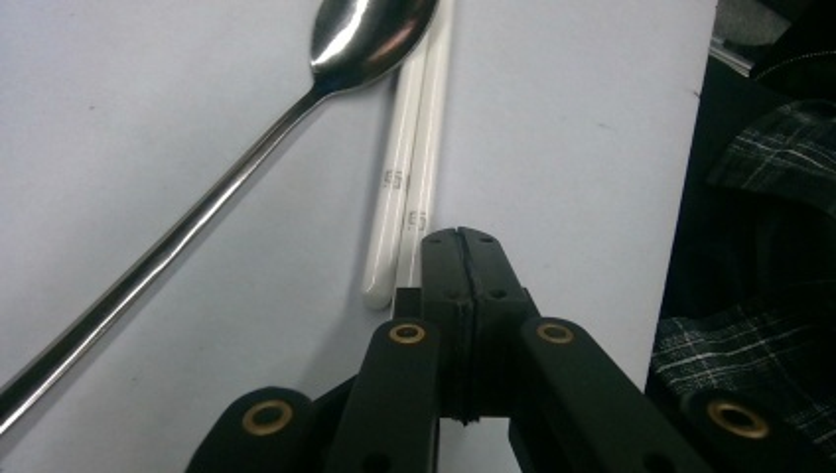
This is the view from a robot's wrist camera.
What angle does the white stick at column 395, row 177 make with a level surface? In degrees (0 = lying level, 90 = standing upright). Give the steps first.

Ends: upper column 417, row 36; lower column 374, row 308
Axis, lower to upper (right, down, forward): (0.12, -0.93, 0.36)
Up: (0.18, -0.34, -0.92)
Result: 1°.

